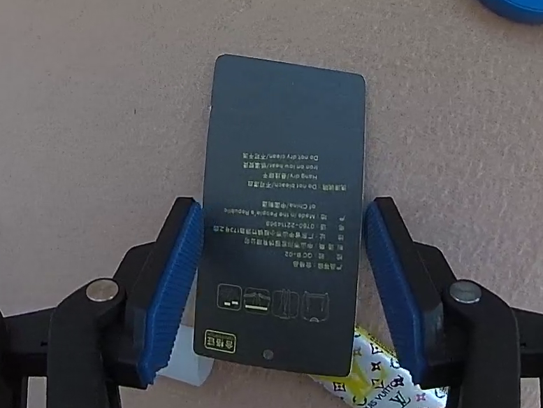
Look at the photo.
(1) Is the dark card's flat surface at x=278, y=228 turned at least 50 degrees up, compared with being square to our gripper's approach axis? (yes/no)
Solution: no
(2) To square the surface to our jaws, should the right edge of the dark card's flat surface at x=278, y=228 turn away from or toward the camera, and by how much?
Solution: turn it away from the camera by 11 degrees
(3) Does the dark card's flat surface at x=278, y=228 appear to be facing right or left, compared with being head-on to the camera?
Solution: left
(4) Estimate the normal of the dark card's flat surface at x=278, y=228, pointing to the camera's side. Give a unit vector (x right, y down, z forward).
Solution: (-0.21, -0.02, -0.98)
